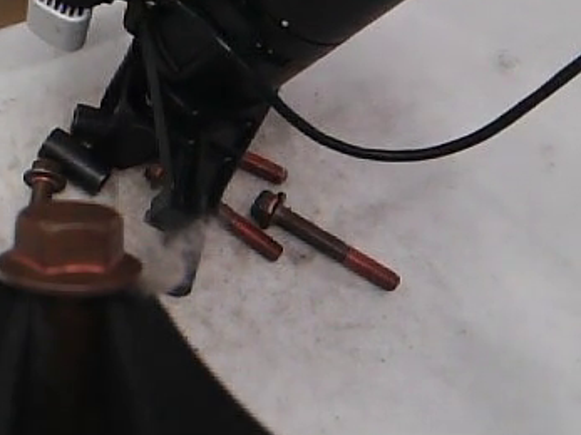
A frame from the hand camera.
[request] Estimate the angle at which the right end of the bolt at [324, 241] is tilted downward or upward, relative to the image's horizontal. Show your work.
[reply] Ends: right [397, 286]; left [255, 199]
Result: 31° downward
